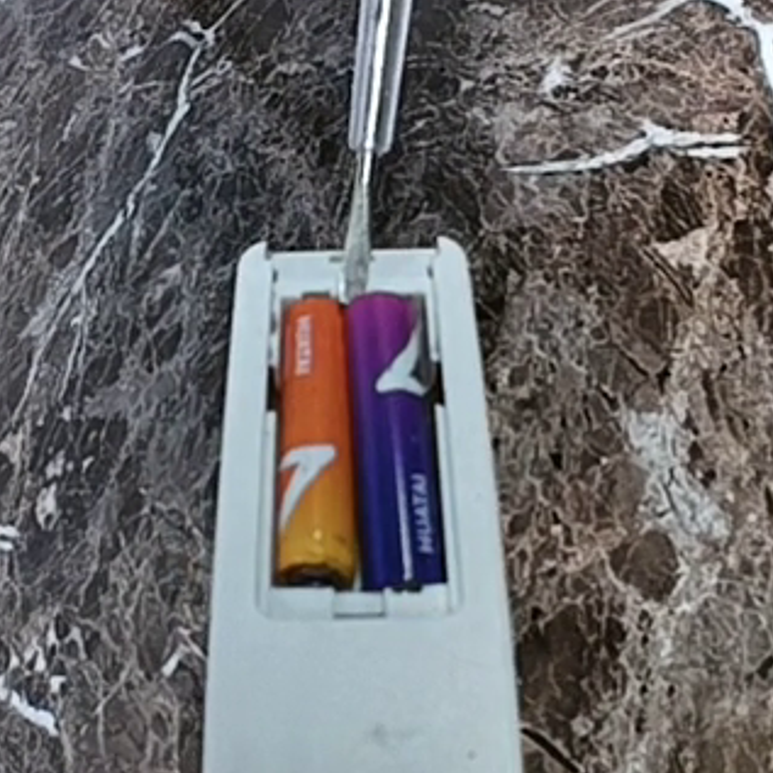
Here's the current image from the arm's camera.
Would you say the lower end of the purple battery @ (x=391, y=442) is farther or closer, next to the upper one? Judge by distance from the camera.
Closer
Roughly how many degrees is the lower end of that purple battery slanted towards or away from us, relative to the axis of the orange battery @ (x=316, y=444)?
1 deg away
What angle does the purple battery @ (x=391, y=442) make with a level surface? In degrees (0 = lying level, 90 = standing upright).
7 deg
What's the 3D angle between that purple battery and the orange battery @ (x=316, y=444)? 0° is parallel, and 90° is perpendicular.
2 deg
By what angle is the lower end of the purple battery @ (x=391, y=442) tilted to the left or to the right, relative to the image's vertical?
5 deg right
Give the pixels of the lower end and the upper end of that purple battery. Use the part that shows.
(x=403, y=589) and (x=379, y=294)
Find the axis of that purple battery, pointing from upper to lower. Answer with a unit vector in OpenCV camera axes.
[0.07, 0.82, -0.56]
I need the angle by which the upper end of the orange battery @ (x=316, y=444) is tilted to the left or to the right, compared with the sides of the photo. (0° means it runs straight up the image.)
0 deg
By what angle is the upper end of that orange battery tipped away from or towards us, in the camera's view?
33 deg away
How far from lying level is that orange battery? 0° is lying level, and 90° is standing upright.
9 deg
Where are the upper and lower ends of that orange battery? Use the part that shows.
(x=315, y=298) and (x=317, y=589)
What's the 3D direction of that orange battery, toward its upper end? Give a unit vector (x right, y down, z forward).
[-0.05, -0.81, 0.58]
